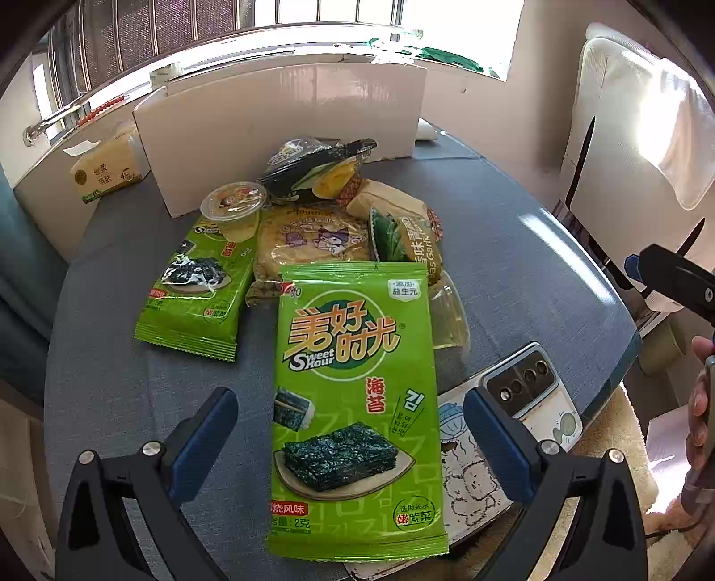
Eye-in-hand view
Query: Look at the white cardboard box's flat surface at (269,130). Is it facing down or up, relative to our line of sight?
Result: down
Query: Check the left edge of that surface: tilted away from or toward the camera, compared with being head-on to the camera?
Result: toward the camera
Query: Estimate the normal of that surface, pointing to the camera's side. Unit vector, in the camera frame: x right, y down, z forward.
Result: (0.48, 0.72, -0.50)
